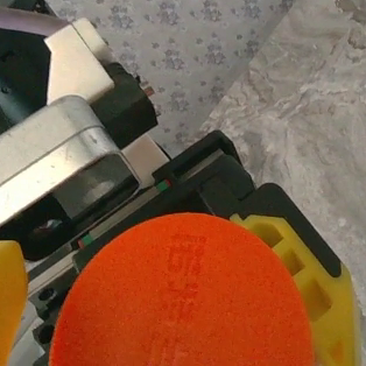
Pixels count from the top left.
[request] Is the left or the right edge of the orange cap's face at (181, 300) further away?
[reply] left
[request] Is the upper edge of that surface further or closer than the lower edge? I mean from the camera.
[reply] further
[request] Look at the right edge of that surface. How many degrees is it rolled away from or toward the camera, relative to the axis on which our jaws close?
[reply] 7 degrees toward
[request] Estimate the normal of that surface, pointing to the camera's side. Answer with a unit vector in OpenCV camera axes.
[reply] [-0.19, -0.40, -0.90]
